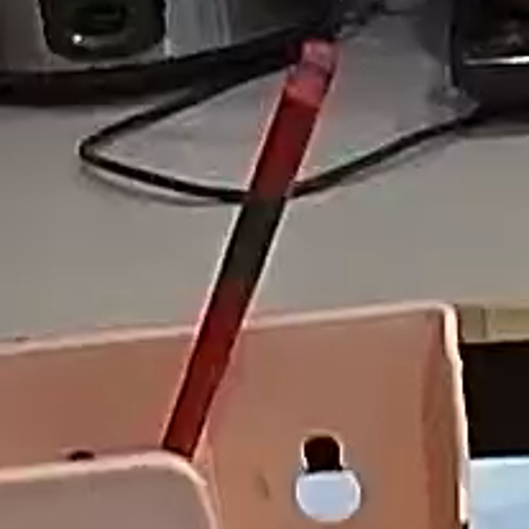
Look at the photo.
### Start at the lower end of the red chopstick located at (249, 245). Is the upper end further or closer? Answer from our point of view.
Closer.

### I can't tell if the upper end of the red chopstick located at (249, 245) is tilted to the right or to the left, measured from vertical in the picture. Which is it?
Right.

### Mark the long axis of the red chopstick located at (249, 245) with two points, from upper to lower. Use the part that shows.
(324, 37) and (175, 455)

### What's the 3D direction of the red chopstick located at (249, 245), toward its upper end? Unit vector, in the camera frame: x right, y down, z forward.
(0.31, -0.87, -0.37)

